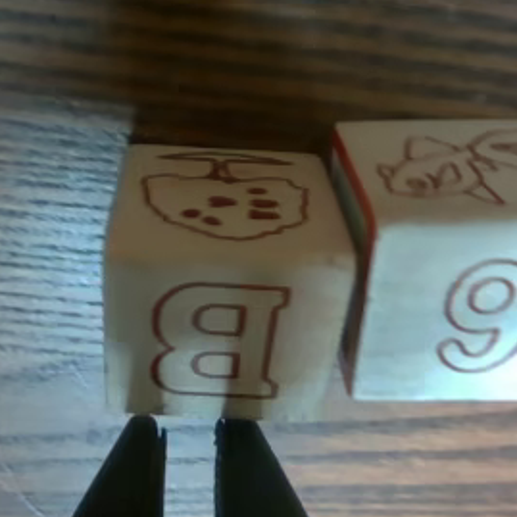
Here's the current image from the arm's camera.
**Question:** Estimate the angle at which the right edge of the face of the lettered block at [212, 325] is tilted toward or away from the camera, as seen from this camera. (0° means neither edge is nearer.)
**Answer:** 3° away.

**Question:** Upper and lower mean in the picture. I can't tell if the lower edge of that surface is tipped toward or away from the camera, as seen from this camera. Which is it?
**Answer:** Away.

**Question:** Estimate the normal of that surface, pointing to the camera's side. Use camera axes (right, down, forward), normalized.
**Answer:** (0.10, 0.53, -0.84)

